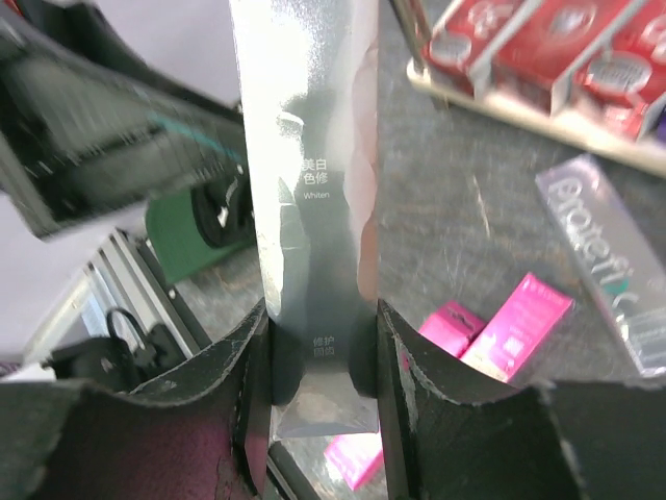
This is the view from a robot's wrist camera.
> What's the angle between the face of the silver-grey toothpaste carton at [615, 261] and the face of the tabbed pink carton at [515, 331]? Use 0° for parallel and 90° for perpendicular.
2°.
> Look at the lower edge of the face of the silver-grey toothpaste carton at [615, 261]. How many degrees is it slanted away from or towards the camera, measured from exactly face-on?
Towards the camera by 16°.
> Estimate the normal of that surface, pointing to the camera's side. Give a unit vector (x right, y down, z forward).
[-0.48, -0.29, -0.83]
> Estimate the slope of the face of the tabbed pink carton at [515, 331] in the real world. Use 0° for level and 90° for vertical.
1°.
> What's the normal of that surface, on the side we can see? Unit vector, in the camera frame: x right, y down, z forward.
[-0.46, -0.32, -0.83]
